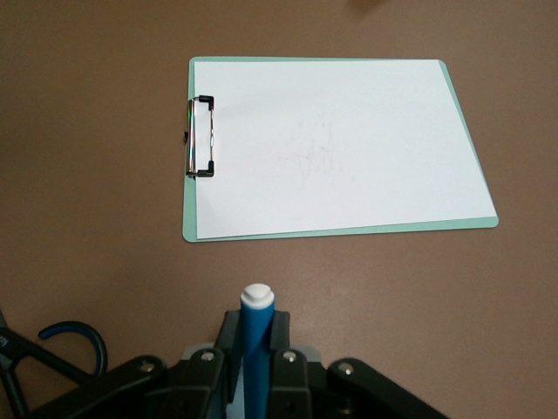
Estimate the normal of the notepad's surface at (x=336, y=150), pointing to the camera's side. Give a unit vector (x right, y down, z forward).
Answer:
(0.09, -0.39, -0.92)
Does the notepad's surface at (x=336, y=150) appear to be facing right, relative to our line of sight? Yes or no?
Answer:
yes
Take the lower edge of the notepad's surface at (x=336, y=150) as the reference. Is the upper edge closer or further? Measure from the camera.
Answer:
further
